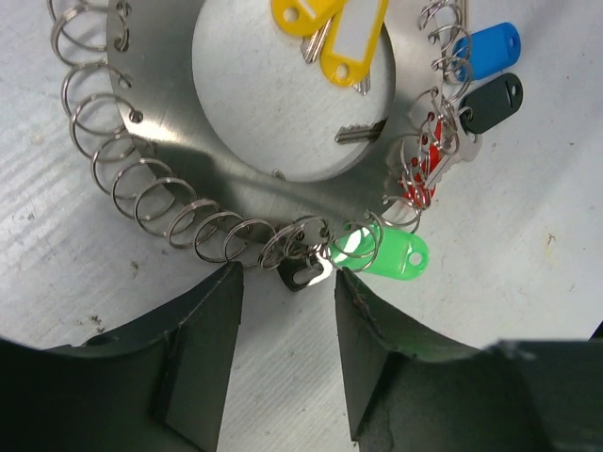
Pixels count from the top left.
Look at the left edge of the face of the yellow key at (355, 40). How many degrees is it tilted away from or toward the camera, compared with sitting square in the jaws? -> 23° toward
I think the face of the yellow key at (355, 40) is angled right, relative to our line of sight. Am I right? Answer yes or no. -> Yes
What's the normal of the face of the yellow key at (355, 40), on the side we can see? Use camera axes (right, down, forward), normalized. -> (0.38, 0.23, -0.89)
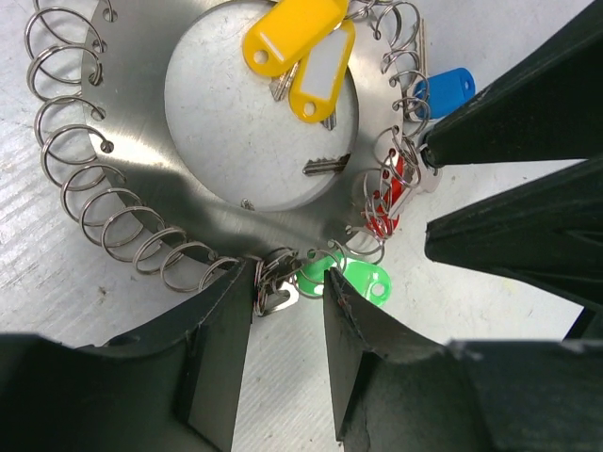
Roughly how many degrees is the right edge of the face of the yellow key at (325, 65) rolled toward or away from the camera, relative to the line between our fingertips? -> 30° away
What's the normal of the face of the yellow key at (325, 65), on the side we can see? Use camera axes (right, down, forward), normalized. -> (0.49, 0.24, -0.84)
